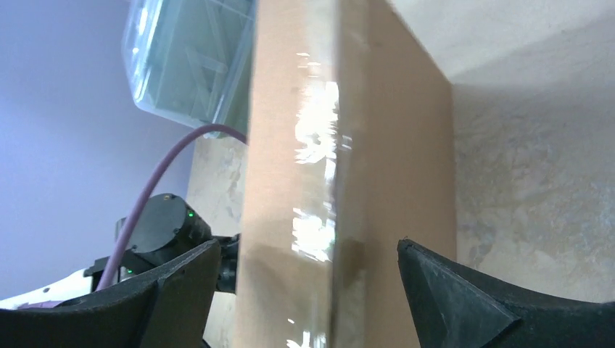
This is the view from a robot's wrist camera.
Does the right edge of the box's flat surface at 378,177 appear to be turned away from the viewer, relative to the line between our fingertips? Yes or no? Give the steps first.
Normal (right, down, forward): x=0.76, y=-0.08, z=-0.64
Line between the fingertips: x=1.00, y=0.00, z=-0.01
Result: yes

